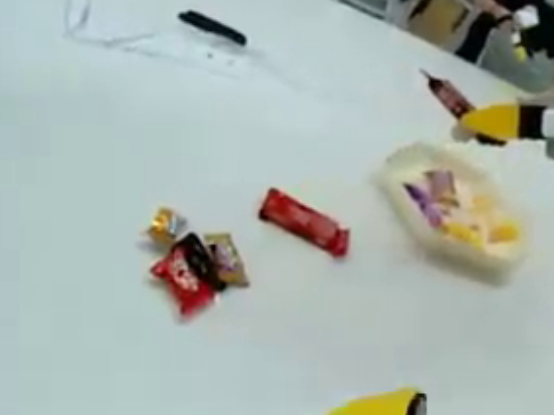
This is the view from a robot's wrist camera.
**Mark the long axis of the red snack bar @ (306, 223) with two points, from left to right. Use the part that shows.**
(264, 200) and (350, 245)

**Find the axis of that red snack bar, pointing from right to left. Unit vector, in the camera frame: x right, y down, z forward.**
[-0.89, -0.46, 0.00]

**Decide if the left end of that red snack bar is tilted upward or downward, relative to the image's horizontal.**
Up

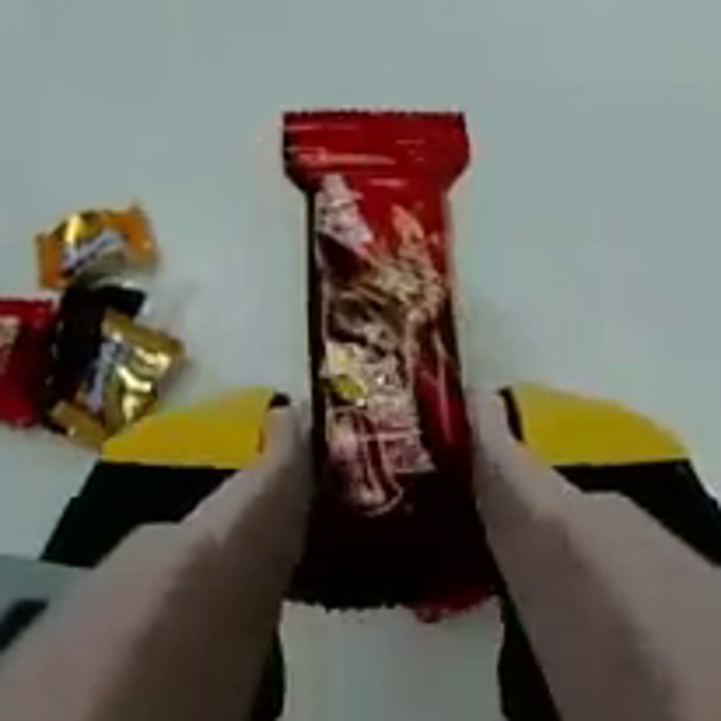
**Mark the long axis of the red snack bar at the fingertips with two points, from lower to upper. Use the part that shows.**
(397, 615) and (374, 110)

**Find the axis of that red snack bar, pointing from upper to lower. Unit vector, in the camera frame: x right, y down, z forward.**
[0.02, 0.96, -0.29]

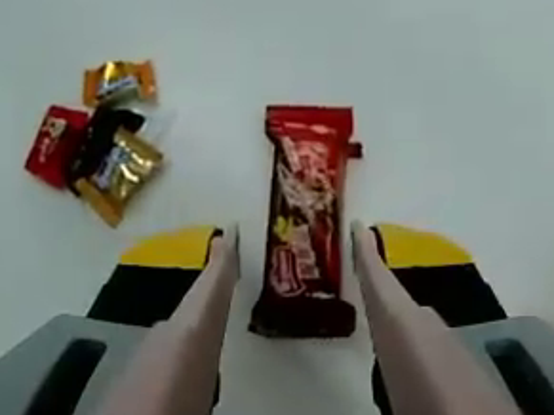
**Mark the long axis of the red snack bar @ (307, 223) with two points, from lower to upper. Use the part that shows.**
(300, 337) and (313, 107)

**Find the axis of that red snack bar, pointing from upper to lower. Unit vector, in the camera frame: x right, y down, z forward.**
[-0.08, 0.97, -0.24]

